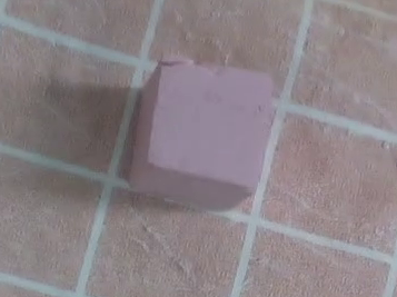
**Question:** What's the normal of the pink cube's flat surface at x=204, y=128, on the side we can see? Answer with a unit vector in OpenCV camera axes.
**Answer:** [0.22, -0.28, -0.94]

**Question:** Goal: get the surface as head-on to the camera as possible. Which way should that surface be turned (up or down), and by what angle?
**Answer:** turn it 18° down

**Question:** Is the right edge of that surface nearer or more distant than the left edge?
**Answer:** more distant

